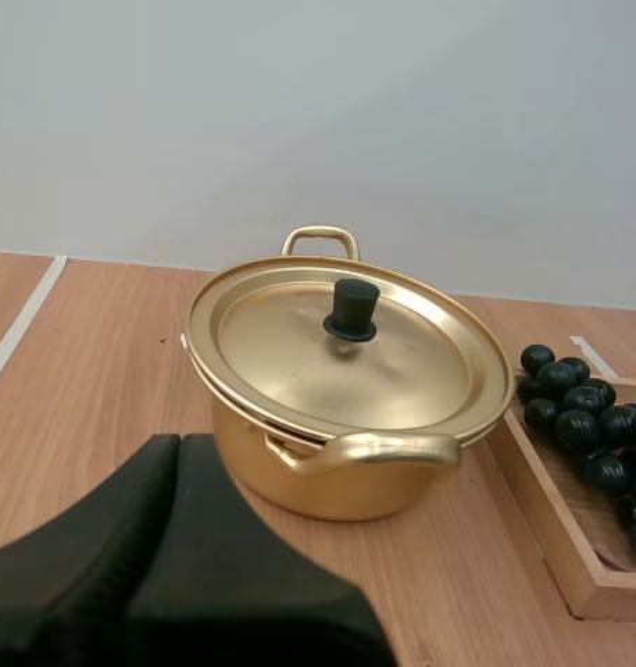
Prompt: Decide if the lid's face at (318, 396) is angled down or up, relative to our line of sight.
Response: up

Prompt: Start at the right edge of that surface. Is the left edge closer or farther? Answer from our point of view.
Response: closer

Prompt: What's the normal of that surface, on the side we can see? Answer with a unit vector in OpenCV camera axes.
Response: (0.17, -0.81, -0.55)

